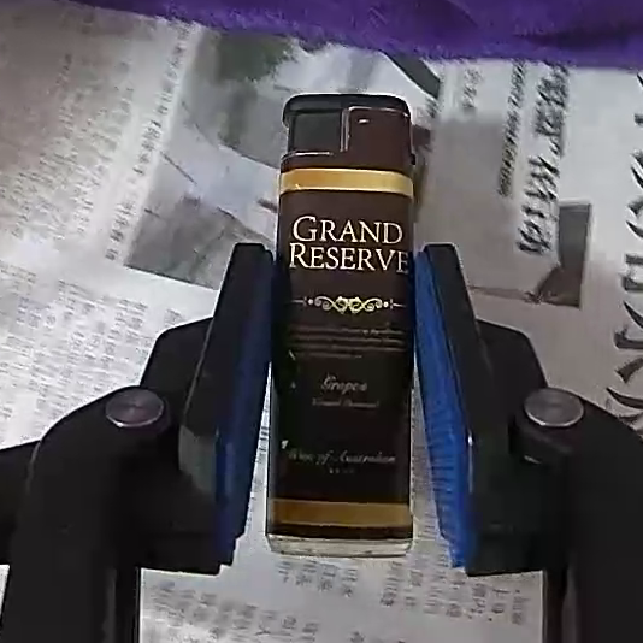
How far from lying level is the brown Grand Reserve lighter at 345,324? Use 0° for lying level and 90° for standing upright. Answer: 2°.
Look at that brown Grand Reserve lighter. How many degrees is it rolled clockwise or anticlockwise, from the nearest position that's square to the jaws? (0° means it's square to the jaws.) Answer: 2° clockwise.
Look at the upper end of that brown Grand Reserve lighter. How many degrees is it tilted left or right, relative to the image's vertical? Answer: 2° right.
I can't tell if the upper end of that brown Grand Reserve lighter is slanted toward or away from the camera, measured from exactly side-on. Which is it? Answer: Away.
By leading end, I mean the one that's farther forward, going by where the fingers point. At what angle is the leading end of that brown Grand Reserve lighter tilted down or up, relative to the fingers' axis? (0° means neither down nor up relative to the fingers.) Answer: 46° up.
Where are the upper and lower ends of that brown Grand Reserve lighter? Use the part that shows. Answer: 352,94 and 339,553
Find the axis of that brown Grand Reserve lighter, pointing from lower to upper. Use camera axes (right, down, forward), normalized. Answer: x=0.04, y=-0.98, z=0.18
